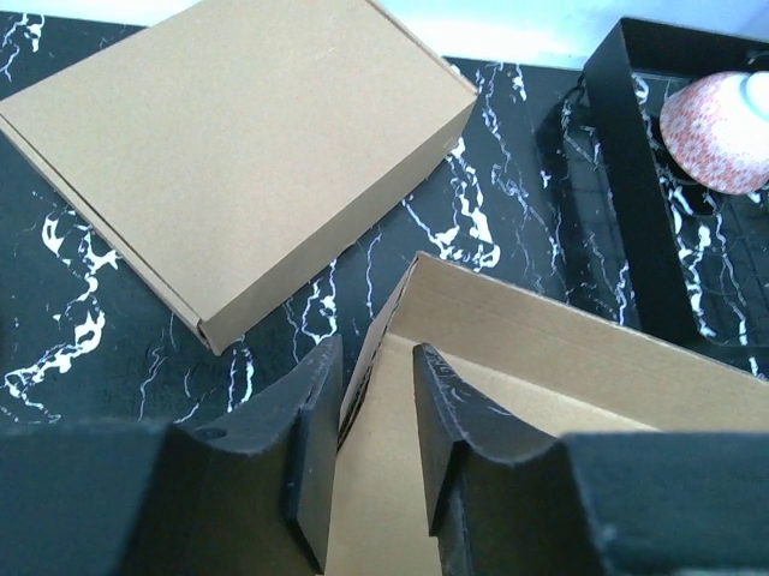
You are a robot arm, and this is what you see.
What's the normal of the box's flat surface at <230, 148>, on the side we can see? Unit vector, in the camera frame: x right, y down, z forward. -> x=0.20, y=-0.34, z=-0.92
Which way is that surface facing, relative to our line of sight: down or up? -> up
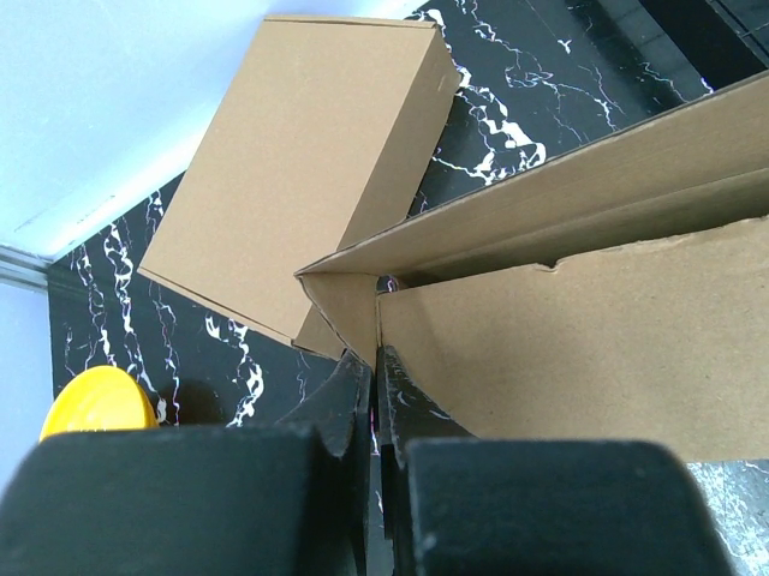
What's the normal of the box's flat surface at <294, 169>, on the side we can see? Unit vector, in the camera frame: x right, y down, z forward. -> x=-0.39, y=-0.27, z=-0.88
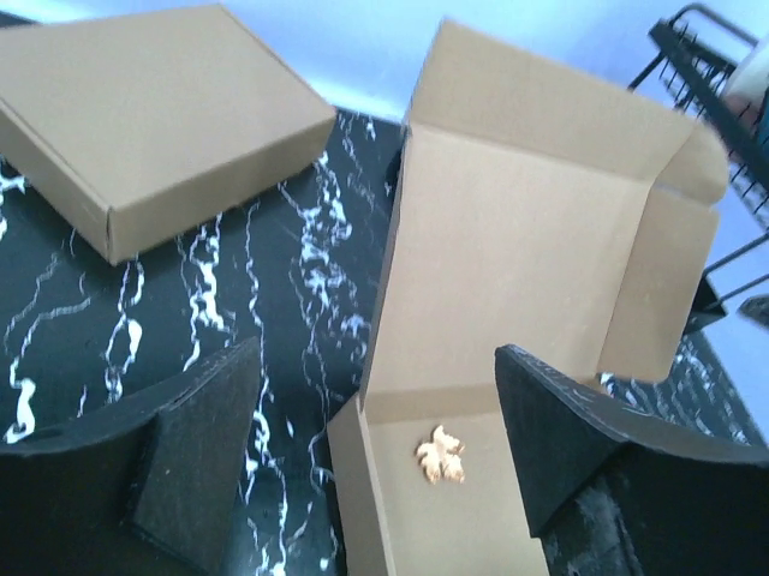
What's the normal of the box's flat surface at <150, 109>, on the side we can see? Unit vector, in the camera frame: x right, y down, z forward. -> x=0.43, y=-0.51, z=-0.74
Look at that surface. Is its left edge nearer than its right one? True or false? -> true
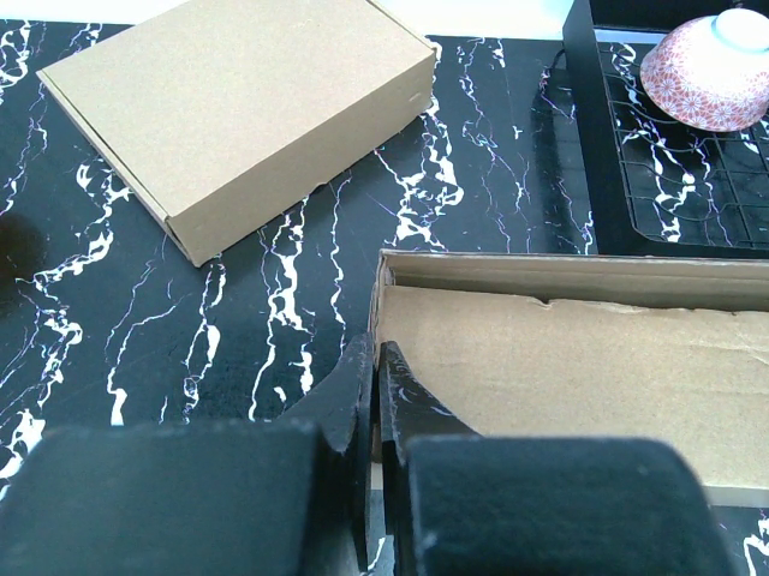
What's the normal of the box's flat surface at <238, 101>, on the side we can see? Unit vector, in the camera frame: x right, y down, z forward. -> x=0.05, y=-0.42, z=-0.91
